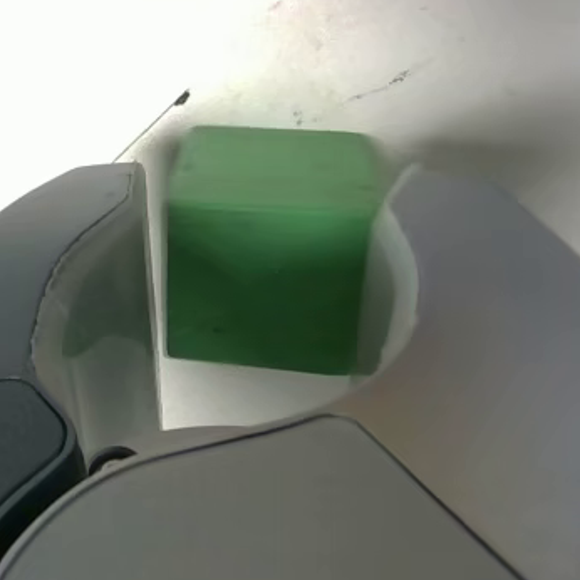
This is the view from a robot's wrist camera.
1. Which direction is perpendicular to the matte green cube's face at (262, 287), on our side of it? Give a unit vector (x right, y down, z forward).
[-0.01, 0.48, -0.88]
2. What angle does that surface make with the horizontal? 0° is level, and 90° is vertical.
6 degrees.
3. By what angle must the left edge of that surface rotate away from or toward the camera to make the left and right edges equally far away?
Turn it 3 degrees toward the camera.
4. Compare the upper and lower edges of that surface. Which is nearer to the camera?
Upper.
